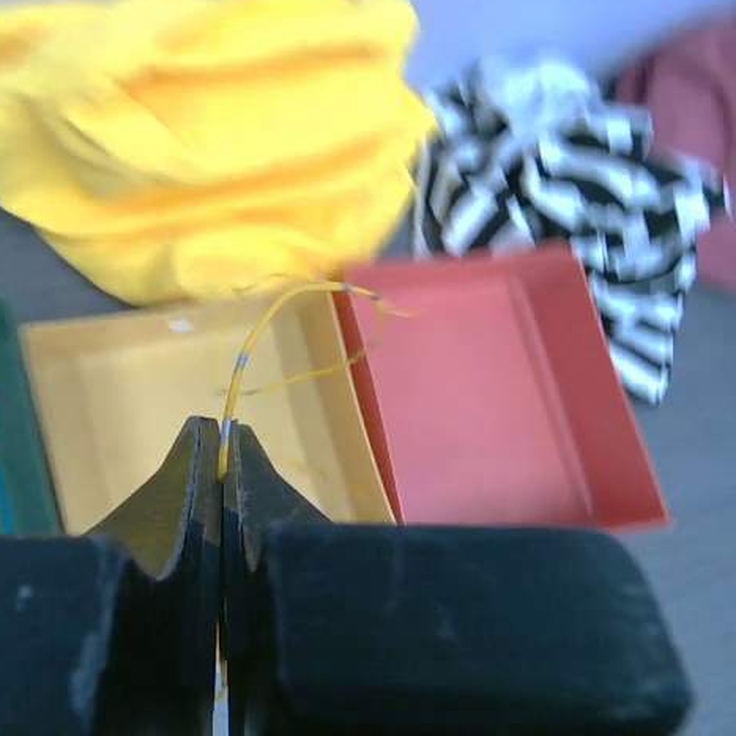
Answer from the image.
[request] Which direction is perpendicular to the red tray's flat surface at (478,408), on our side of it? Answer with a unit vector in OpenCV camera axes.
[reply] (0.41, -0.26, -0.88)
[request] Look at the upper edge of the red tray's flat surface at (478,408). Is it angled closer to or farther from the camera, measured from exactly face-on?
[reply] farther
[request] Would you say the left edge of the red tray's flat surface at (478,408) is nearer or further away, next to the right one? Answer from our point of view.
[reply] nearer
